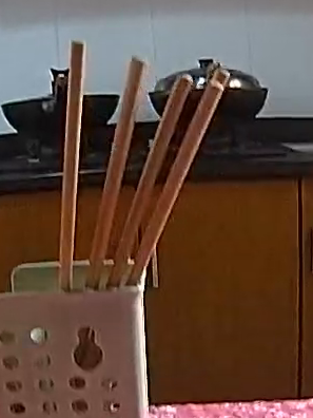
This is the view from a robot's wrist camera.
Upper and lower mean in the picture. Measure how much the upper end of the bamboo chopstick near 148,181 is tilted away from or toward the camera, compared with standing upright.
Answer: 24 degrees toward the camera.
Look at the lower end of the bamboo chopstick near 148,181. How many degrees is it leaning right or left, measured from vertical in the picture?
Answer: 18 degrees left.
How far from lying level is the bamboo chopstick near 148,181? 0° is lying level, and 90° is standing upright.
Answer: 60 degrees.
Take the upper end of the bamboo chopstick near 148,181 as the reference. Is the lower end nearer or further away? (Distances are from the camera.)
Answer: Further away.
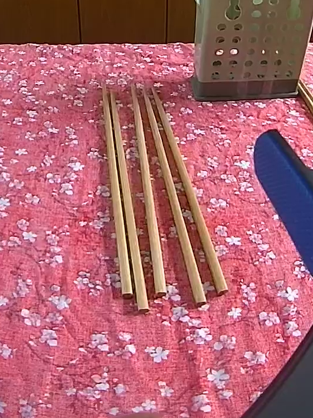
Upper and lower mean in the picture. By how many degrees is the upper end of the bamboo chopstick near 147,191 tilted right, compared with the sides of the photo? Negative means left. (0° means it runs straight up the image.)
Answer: -8
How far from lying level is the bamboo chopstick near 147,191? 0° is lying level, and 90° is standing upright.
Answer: 0 degrees.
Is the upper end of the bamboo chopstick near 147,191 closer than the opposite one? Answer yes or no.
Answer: No.
